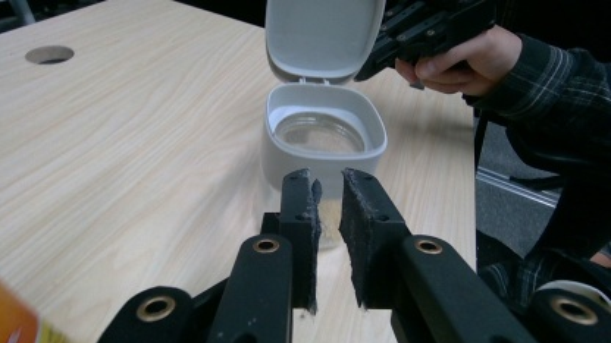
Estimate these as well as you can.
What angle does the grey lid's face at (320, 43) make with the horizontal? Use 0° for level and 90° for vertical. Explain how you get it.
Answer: Normal (right, down, forward): x=0.08, y=0.67, z=-0.74
Up: x=0.16, y=-0.70, z=-0.70
Result: 86°
